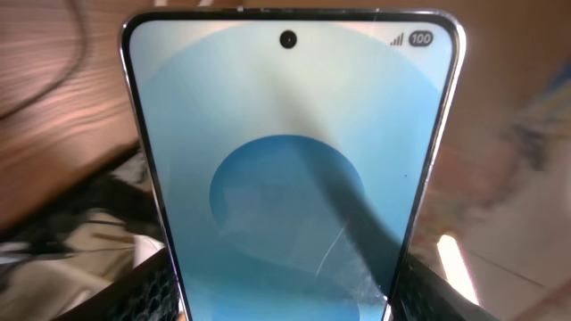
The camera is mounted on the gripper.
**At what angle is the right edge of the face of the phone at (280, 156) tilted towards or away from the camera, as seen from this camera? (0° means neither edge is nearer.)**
towards the camera by 3 degrees

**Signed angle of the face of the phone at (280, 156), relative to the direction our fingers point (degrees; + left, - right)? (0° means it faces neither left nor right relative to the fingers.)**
2

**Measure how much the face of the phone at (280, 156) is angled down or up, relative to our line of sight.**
down by 24 degrees

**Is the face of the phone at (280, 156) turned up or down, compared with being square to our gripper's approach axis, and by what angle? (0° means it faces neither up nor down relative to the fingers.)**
up by 2 degrees

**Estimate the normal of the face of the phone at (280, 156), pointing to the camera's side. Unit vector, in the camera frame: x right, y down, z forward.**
[-0.03, 0.41, -0.91]

